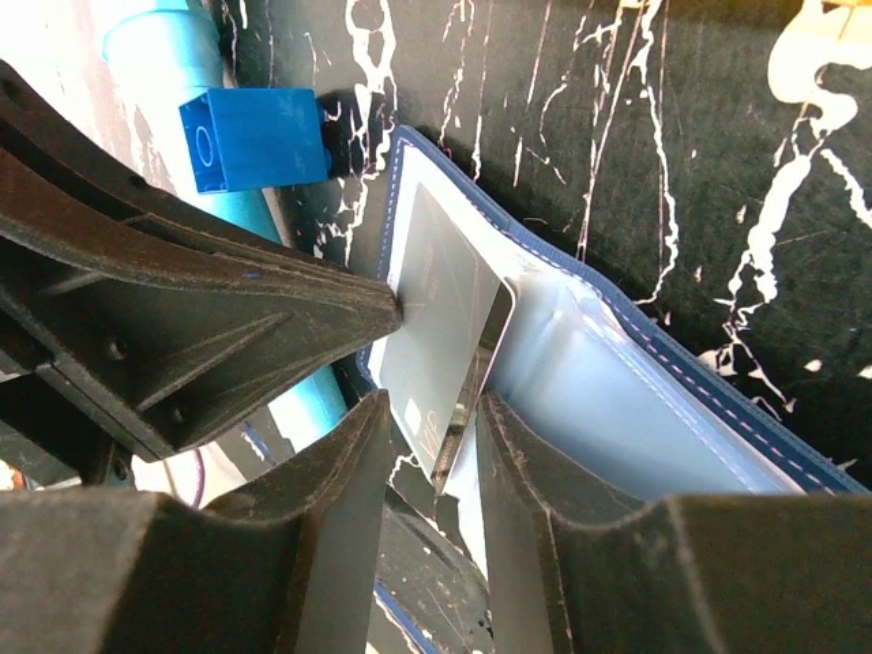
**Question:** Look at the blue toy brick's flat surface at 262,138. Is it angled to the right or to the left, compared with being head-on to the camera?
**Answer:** to the right

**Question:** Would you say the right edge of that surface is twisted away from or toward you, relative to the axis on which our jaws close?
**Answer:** away from me

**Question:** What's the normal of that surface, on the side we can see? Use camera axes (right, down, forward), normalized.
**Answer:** (0.68, 0.13, -0.73)

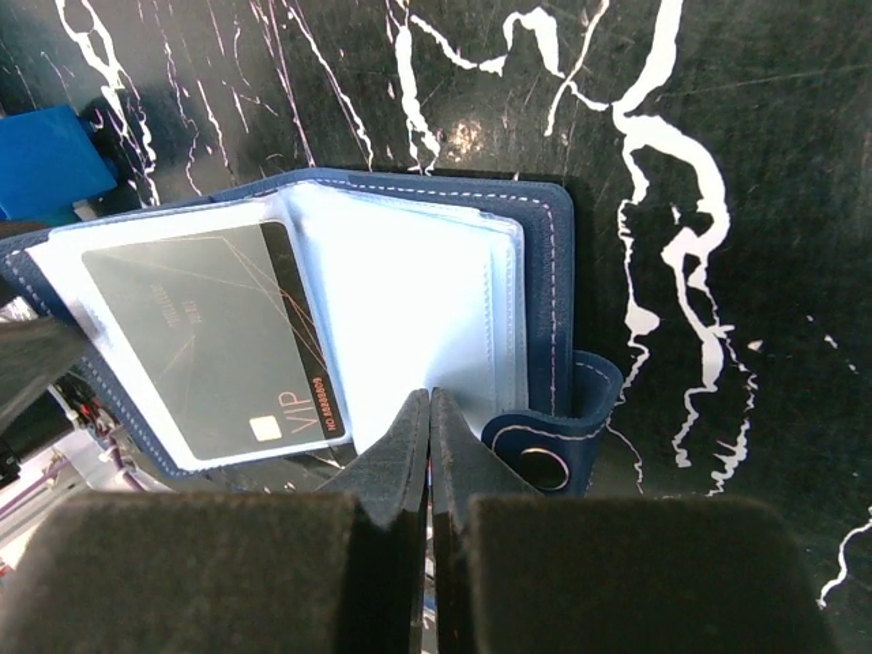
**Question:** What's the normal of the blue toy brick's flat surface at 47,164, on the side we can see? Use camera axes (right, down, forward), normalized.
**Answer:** (0.75, -0.09, -0.66)

